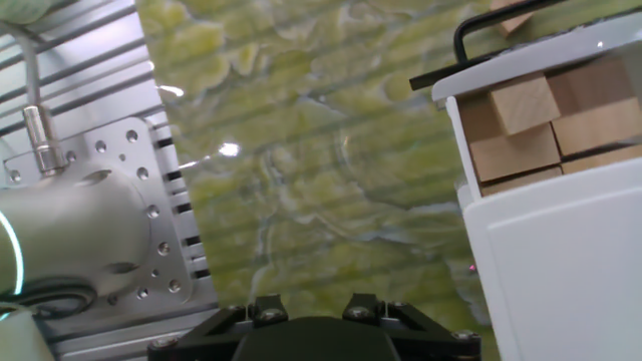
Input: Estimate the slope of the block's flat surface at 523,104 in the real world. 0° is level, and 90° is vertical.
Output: 2 degrees
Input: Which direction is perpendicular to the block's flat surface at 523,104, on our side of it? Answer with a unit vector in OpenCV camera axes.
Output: x=-0.28, y=0.09, z=-0.96
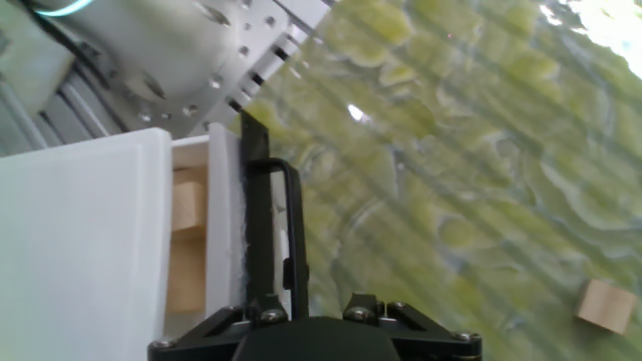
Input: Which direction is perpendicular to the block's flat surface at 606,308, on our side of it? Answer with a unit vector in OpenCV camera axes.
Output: x=-0.34, y=-0.29, z=-0.90
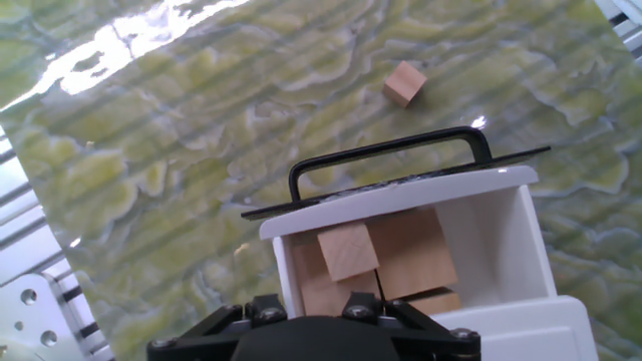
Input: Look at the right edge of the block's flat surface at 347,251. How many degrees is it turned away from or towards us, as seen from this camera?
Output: 0 degrees
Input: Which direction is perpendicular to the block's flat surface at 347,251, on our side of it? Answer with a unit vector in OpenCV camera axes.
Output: x=-0.06, y=-0.15, z=-0.99
